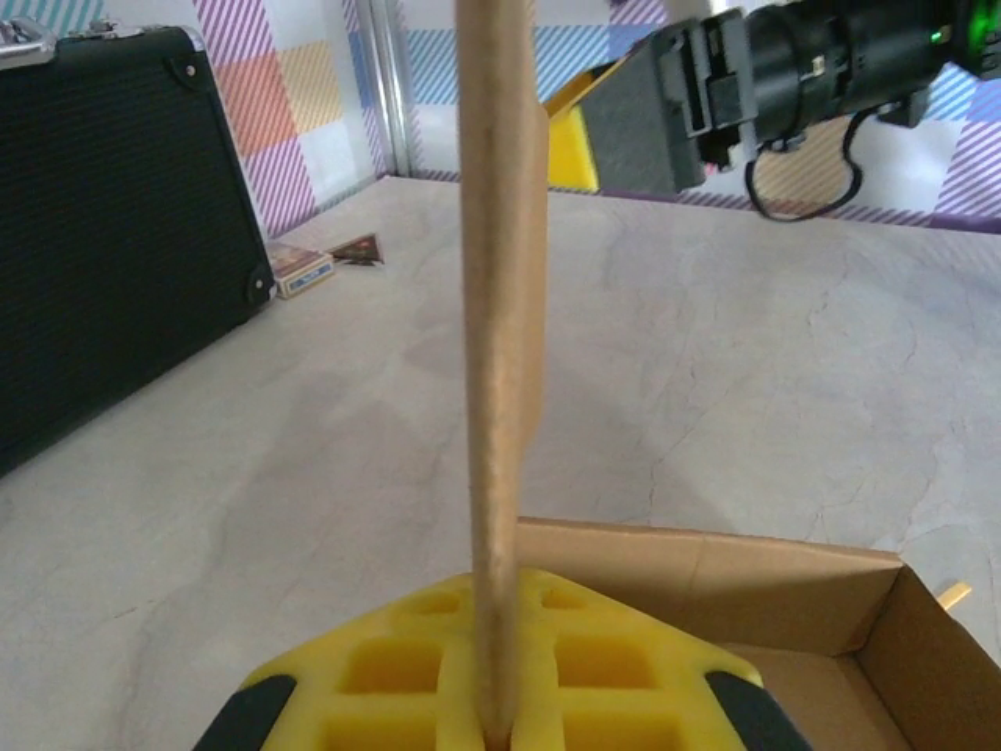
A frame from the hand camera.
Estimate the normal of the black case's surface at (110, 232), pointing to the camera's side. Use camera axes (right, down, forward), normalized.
x=0.89, y=0.26, z=-0.39
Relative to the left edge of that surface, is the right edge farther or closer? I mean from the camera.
Farther
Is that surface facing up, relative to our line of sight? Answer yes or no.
No
